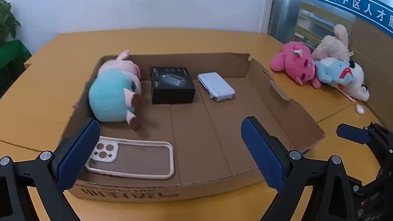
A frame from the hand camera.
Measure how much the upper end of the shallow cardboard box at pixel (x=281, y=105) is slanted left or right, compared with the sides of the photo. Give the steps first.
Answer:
Ends: upper (x=247, y=65); lower (x=311, y=148)
Result: 37° left
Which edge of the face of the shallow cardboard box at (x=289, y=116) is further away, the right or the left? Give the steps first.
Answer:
Normal (right, down, forward): [-0.95, 0.00, -0.32]
Result: the left edge
